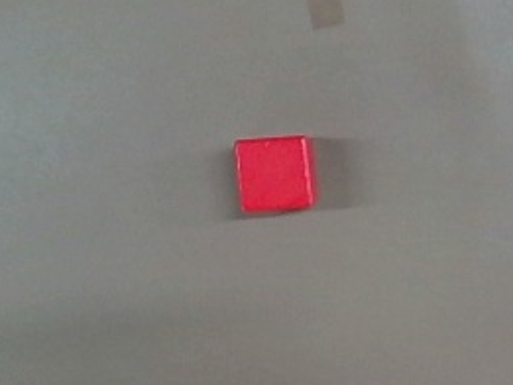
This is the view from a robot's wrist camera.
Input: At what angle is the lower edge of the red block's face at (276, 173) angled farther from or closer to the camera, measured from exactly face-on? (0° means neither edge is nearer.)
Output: Farther by 1°
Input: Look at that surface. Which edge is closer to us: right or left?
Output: Right
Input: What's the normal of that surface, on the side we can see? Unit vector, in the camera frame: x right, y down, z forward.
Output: x=-0.19, y=0.04, z=-0.98
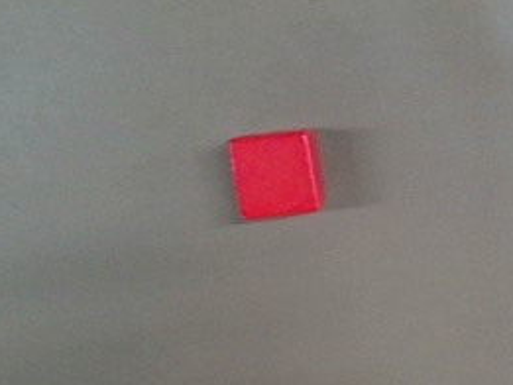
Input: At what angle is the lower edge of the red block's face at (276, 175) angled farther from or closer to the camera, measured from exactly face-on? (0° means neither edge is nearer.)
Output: Farther by 5°
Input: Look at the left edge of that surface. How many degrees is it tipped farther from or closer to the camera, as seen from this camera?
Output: Farther by 10°
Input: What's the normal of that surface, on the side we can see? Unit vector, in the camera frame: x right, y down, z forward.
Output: x=-0.20, y=0.11, z=-0.97
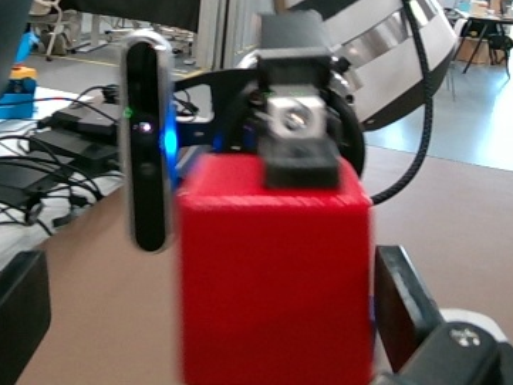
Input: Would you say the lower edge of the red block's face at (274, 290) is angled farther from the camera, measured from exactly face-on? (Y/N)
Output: Y
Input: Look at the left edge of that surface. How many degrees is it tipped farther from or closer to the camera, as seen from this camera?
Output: Closer by 4°
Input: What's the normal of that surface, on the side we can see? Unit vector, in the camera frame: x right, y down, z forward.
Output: x=0.04, y=0.27, z=-0.96
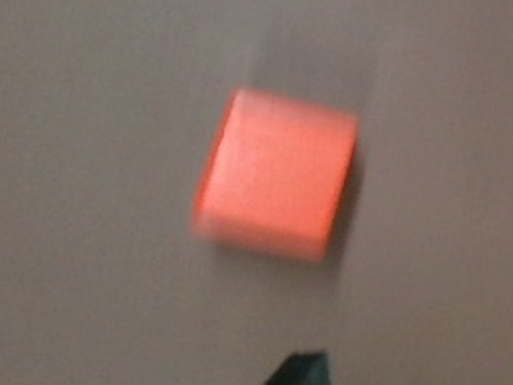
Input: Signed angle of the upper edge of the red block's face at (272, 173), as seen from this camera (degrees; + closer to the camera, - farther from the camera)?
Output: -1
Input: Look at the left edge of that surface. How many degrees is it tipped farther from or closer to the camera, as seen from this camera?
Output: Farther by 4°
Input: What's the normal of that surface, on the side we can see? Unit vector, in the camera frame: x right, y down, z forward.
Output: x=-0.08, y=0.00, z=-1.00
